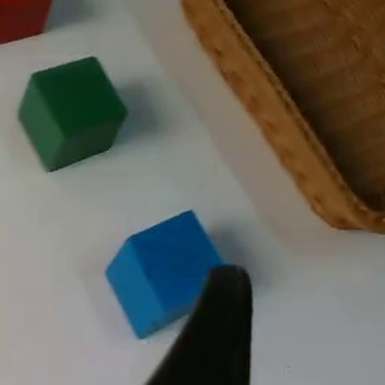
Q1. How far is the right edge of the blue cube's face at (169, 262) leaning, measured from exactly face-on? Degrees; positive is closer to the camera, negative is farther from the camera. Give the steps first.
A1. Normal (right, down, forward): (0.36, -0.48, -0.80)
Result: -22

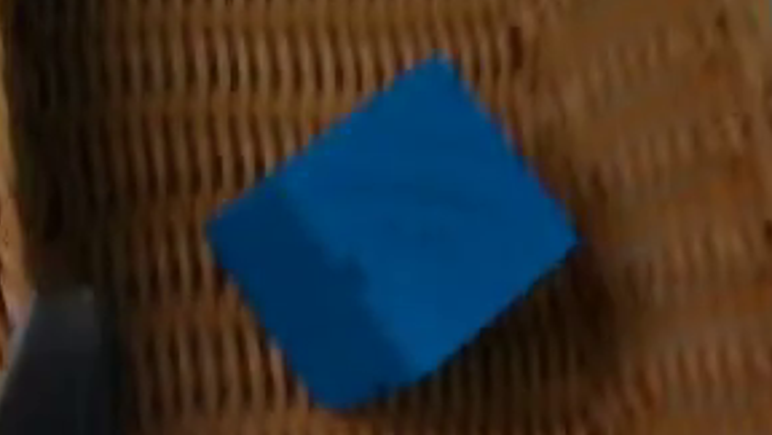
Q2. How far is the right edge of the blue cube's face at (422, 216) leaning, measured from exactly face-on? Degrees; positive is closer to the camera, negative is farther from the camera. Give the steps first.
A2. Normal (right, down, forward): (0.41, -0.19, -0.89)
Result: -26

